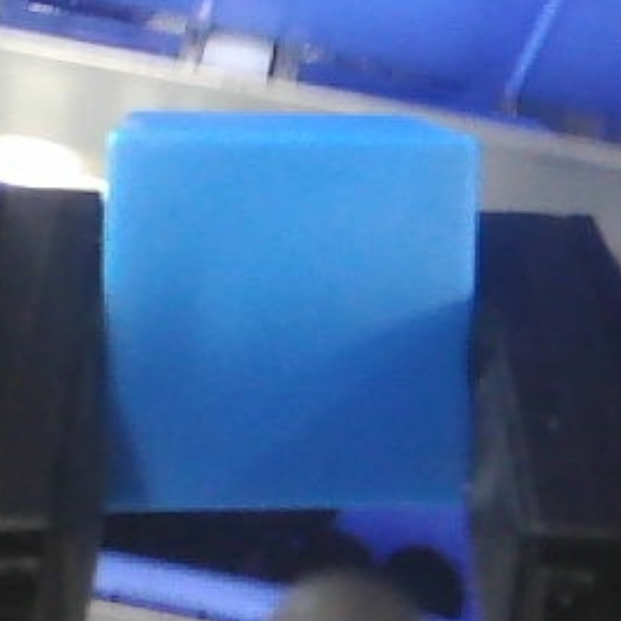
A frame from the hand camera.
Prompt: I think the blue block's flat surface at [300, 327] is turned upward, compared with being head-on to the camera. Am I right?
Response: nope

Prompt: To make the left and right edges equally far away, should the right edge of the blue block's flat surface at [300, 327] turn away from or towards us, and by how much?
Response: turn it towards us by 5 degrees

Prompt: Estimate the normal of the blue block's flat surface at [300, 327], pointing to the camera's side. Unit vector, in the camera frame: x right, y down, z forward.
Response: x=0.10, y=0.34, z=-0.93

